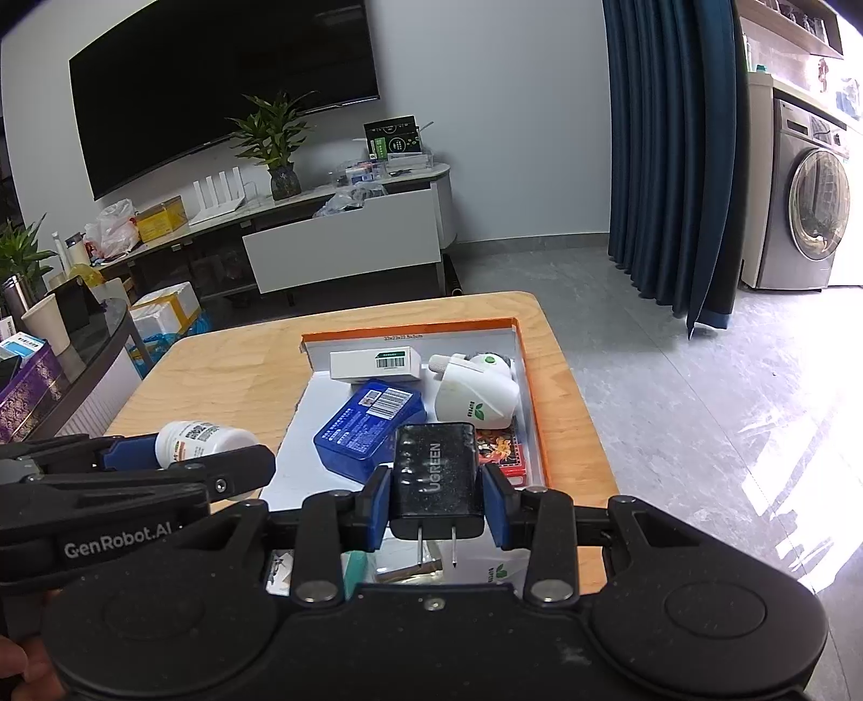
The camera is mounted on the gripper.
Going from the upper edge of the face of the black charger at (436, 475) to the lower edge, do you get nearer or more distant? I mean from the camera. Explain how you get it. Normal (right, down, forward): x=-0.03, y=-0.79, z=-0.61
Result: Nearer
